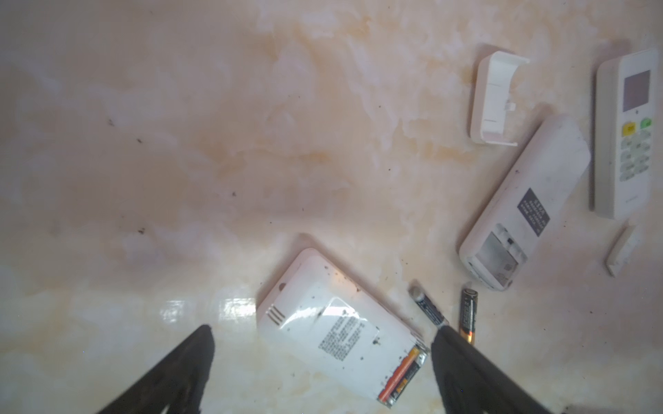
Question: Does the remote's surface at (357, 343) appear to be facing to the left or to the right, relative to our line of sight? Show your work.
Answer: Normal (right, down, forward): (0.27, 0.14, -0.95)
Result: To the right

